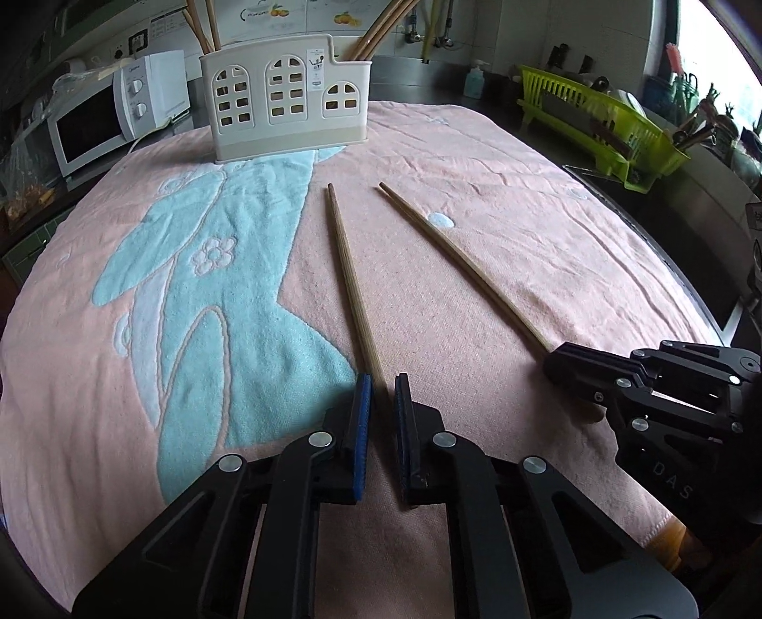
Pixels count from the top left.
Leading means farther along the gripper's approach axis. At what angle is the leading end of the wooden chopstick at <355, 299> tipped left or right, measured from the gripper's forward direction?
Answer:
left by 17 deg
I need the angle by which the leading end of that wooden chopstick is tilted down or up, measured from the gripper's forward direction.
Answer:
up by 37 deg
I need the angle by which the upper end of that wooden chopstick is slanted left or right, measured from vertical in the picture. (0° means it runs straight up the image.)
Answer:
left by 14 deg
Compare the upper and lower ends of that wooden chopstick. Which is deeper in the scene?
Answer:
upper
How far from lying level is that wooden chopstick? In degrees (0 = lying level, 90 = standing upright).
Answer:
0 deg
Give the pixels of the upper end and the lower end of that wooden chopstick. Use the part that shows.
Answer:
<328, 184> and <386, 414>
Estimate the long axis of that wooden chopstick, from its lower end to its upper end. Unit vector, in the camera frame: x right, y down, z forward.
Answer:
(-0.24, -0.77, 0.59)
